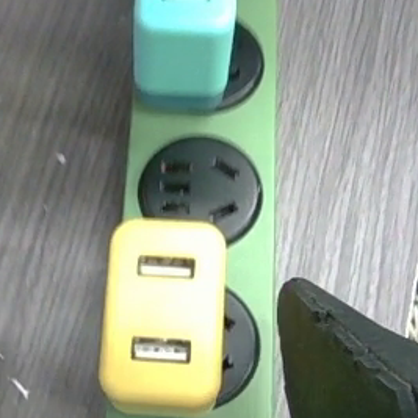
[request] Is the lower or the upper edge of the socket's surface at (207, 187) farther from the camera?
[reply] the upper edge
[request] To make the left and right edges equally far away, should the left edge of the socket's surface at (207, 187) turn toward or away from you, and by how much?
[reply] turn it 6 degrees away from me
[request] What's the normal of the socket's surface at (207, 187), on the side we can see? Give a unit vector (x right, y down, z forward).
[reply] x=0.10, y=-0.35, z=-0.93
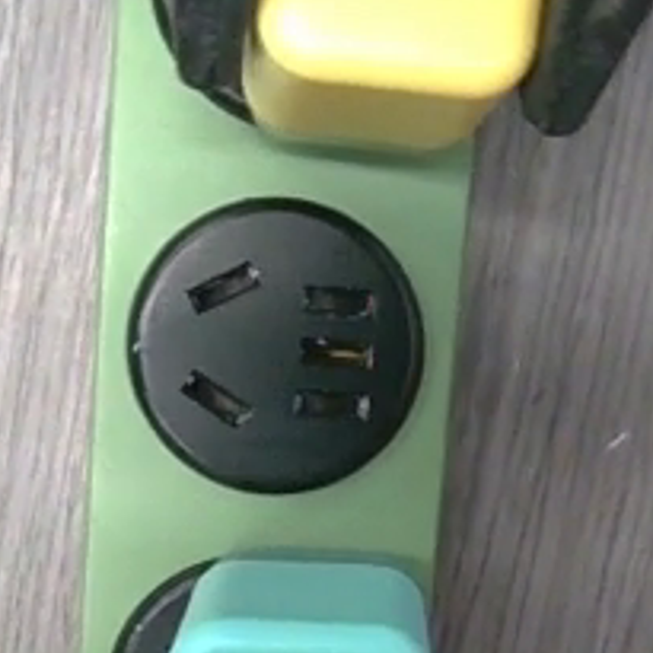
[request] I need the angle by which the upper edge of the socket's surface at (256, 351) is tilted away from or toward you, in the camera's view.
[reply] 2 degrees toward me
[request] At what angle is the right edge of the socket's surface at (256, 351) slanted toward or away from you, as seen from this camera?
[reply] 1 degree away from me
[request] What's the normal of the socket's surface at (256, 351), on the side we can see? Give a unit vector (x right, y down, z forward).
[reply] x=0.06, y=0.01, z=-1.00
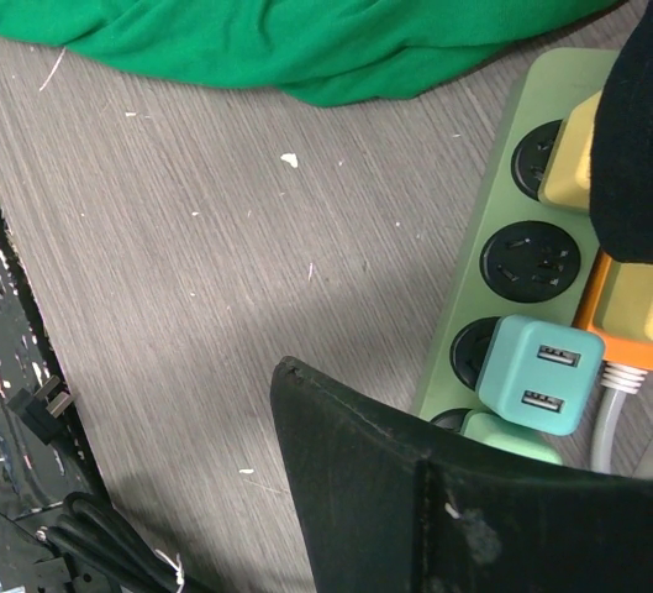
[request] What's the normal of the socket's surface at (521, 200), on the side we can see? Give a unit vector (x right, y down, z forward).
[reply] x=-0.13, y=0.00, z=-0.99
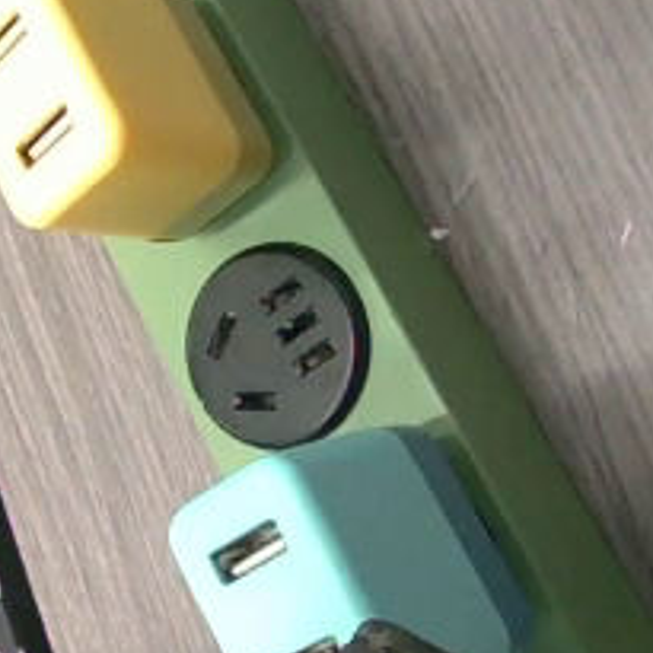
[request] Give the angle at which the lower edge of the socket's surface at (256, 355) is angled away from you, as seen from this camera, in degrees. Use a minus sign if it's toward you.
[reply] 3
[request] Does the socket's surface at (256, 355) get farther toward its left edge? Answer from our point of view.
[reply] yes
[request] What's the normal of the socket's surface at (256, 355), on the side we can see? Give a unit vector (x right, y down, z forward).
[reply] x=-0.49, y=0.02, z=-0.87
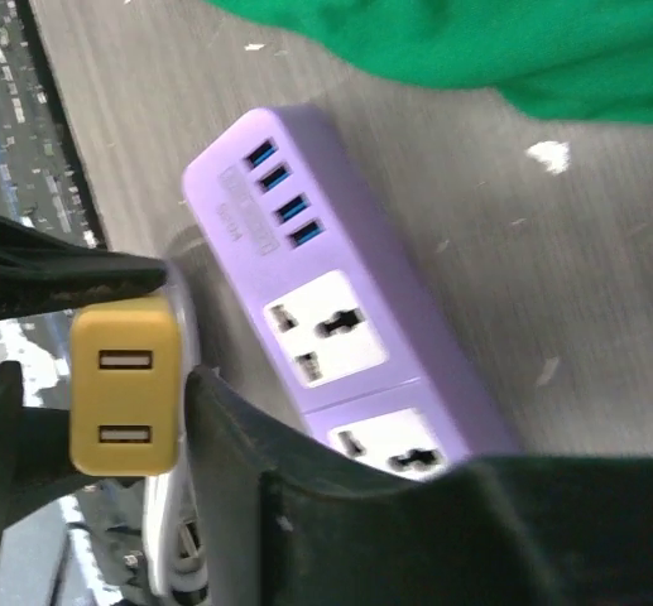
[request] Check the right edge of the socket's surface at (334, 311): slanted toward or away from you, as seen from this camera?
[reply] toward me
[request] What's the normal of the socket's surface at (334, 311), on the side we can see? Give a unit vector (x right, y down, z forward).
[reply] x=-0.43, y=0.24, z=-0.87
